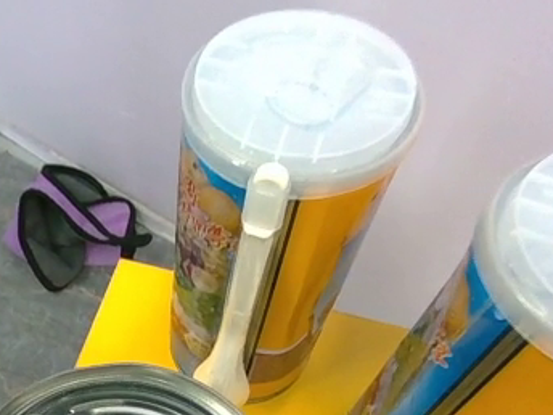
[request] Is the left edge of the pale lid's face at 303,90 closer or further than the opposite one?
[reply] closer
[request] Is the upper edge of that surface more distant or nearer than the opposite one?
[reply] more distant
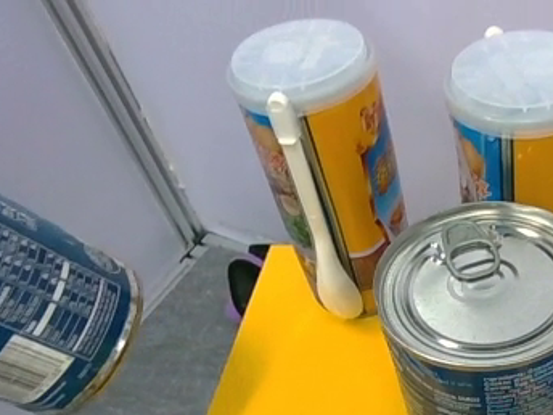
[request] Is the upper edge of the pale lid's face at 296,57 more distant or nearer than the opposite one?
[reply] more distant
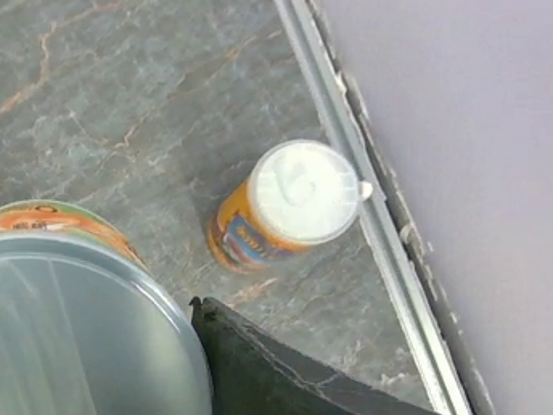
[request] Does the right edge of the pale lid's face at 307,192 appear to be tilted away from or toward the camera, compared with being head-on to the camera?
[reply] away from the camera
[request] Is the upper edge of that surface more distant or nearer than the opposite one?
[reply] more distant
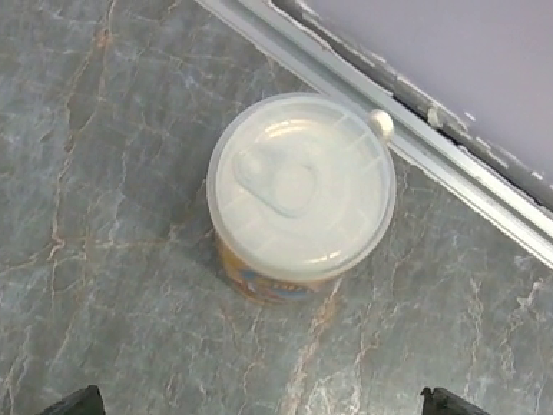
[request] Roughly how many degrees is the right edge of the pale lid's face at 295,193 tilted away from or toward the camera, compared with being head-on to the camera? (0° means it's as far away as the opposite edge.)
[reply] away from the camera by 4°
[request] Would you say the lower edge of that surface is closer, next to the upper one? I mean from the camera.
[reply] yes
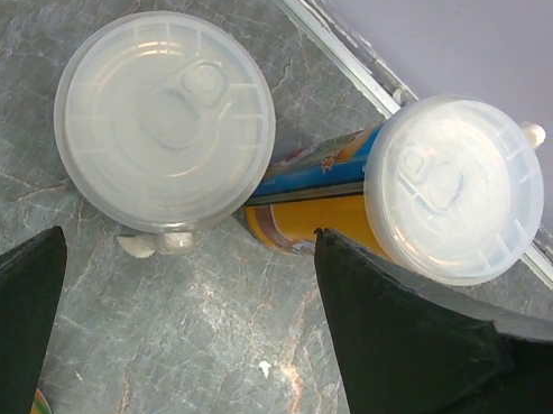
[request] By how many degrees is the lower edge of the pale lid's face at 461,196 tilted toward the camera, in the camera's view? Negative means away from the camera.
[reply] 3
